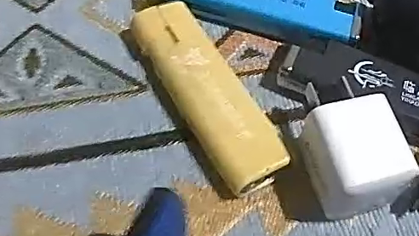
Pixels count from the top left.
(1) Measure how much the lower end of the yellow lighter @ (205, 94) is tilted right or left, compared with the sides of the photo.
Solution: Right by 36 deg
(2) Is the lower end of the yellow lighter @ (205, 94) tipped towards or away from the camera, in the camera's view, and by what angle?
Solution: Towards the camera by 30 deg
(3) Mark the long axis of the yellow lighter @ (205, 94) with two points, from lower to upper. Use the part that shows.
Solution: (269, 180) and (144, 7)
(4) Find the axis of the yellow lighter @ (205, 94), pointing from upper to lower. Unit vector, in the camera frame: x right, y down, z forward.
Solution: [0.52, 0.73, -0.45]
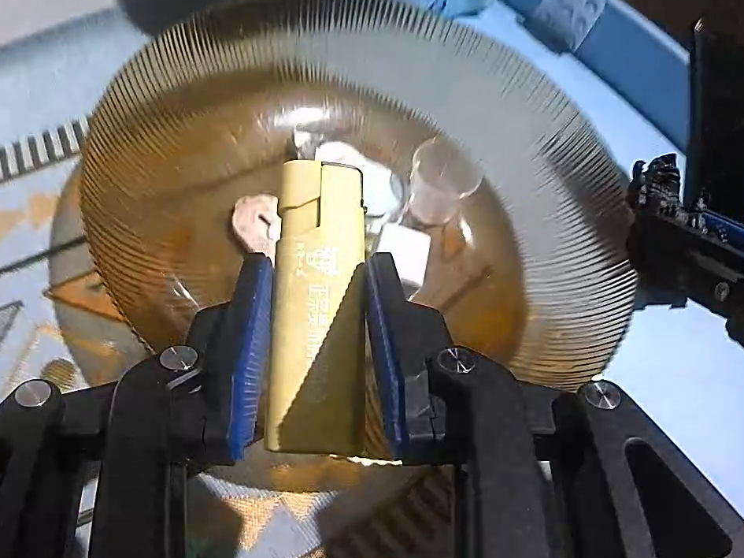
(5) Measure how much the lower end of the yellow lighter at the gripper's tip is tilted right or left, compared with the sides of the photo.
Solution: Left by 2 deg
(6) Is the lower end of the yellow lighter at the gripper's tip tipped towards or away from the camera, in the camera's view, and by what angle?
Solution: Towards the camera by 16 deg
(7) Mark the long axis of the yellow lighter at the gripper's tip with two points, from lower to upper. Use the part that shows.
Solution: (313, 455) and (322, 160)
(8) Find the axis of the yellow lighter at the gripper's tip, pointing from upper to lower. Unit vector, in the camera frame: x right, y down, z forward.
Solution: [0.02, 0.95, -0.30]
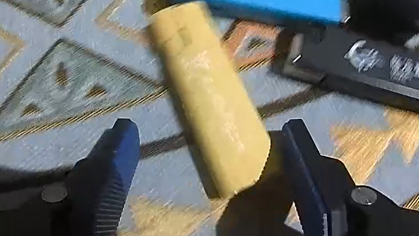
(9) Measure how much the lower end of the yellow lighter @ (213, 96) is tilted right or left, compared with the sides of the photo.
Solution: Right by 25 deg
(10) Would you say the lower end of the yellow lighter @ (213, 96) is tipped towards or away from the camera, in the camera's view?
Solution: Towards the camera
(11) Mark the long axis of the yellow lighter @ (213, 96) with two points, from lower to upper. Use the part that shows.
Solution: (255, 186) and (171, 6)
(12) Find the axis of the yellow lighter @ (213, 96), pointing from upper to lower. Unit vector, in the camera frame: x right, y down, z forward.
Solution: [0.40, 0.89, -0.23]
